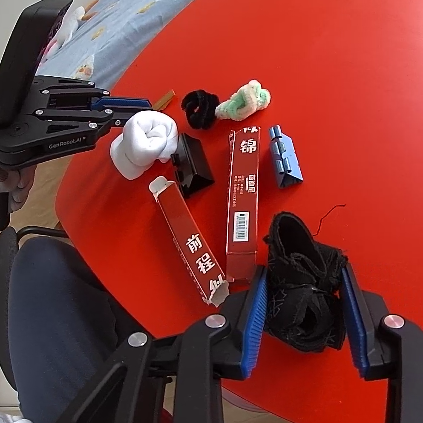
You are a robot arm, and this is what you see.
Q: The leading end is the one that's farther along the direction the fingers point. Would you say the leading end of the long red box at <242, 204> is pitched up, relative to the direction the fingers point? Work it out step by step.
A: Ends: upper <247, 125>; lower <241, 283>
Axis, lower to upper (right, down, forward): x=0.07, y=-0.95, z=0.31
Fingers: x=0.32, y=-0.27, z=0.91
Result: yes
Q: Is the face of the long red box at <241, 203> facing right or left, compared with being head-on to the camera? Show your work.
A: Normal (right, down, forward): x=-0.38, y=-0.31, z=-0.87
Result: left
